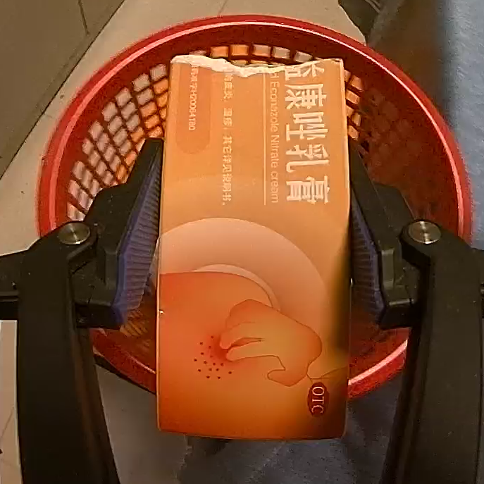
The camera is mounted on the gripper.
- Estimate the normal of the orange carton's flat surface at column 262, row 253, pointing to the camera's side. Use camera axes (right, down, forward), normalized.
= [-0.12, 0.01, -0.99]
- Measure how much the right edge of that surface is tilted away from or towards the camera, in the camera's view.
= 4 deg towards the camera
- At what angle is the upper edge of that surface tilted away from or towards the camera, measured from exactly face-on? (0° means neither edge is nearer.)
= 2 deg towards the camera
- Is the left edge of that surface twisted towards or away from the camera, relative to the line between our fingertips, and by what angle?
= 7 deg away from the camera
